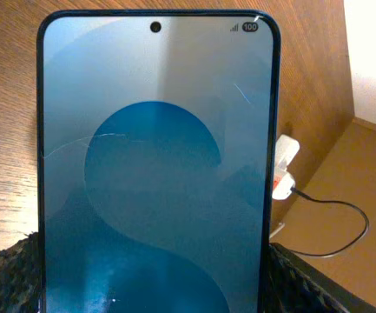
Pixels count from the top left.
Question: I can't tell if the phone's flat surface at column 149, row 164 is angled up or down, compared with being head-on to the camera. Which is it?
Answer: Down.

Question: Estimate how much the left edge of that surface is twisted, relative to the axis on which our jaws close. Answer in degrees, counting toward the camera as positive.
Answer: -4

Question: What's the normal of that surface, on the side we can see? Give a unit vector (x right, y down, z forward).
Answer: [0.04, 0.11, -0.99]

